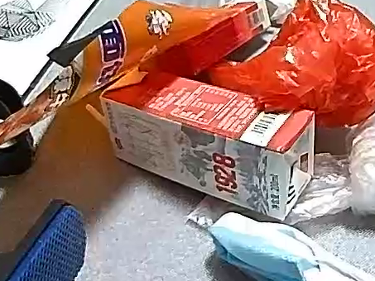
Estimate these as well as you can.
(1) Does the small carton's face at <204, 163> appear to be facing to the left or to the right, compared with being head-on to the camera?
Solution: to the left
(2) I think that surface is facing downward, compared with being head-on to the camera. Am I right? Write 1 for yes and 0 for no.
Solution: 1
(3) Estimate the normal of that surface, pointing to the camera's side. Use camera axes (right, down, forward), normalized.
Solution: (-0.57, 0.55, -0.61)
